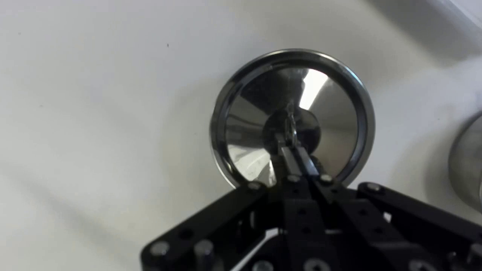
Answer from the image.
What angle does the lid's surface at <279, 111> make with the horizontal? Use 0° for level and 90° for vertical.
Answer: 3 degrees
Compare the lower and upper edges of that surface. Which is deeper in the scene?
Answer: Lower
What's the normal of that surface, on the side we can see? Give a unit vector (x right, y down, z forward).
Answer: [-0.04, 0.29, -0.96]
